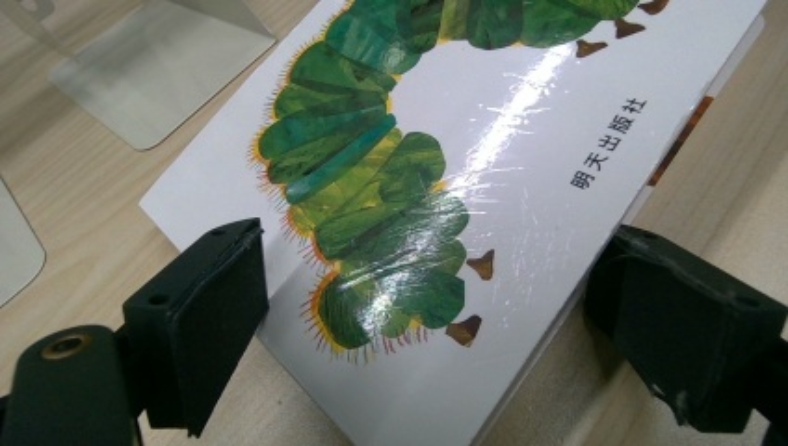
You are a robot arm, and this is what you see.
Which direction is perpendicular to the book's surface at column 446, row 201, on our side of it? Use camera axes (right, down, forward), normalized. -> [-0.31, -0.36, -0.88]
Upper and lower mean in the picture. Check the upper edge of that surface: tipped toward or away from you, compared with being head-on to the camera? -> away from me
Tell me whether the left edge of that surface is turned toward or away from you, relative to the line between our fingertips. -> away from me
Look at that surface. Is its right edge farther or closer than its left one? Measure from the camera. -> closer
